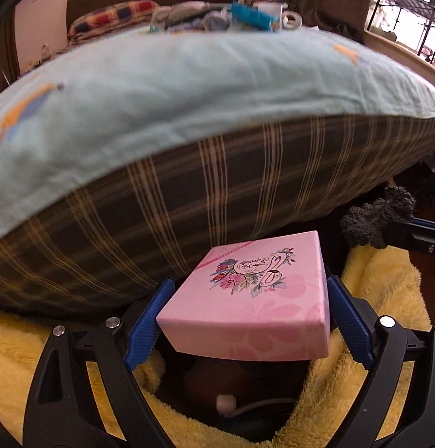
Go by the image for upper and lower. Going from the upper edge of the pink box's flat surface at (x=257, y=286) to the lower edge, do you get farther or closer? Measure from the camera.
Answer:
closer
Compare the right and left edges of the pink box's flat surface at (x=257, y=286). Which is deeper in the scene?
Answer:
the left edge
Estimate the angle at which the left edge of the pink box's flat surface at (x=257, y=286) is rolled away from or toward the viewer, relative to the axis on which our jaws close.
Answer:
16 degrees away from the viewer
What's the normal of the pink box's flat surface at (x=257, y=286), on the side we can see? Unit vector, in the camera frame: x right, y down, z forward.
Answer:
(-0.31, -0.89, -0.34)
